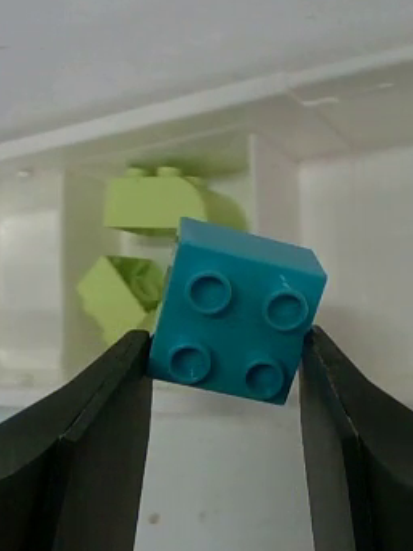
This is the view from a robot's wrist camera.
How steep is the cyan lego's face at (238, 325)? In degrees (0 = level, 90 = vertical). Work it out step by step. Normal (right, down, forward): x=0.03, y=0.28, z=-0.96
Up: x=-0.54, y=-0.06, z=-0.84
Result: 39°.
